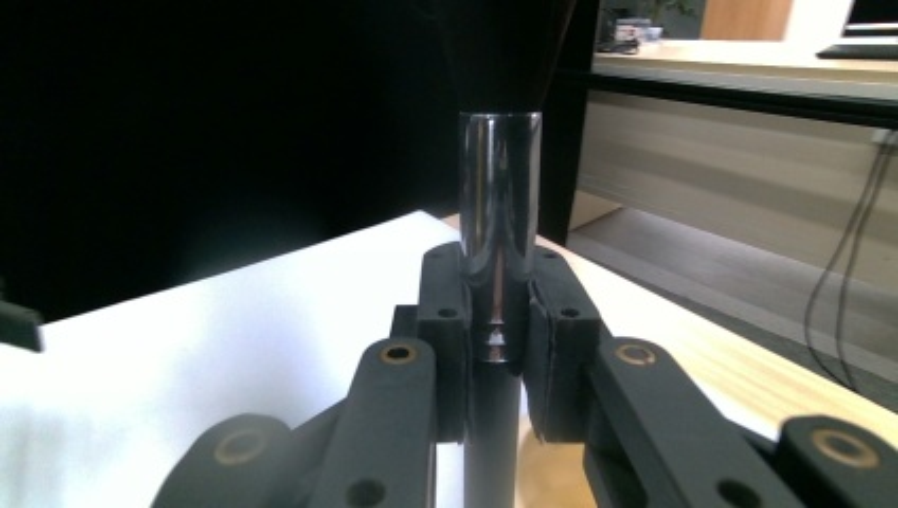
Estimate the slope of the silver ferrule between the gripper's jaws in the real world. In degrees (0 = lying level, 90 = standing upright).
80°

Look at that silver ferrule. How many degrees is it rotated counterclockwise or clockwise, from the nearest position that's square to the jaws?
0°

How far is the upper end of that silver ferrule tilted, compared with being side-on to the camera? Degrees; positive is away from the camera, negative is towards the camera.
-17

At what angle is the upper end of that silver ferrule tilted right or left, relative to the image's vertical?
Right by 2°

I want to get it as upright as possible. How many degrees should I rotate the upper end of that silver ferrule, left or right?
0°

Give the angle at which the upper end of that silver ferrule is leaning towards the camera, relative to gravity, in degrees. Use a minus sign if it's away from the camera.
-10

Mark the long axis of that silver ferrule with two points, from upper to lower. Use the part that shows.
<505, 112> and <494, 361>

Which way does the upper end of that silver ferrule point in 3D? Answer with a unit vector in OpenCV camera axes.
x=0.01, y=-0.95, z=-0.31

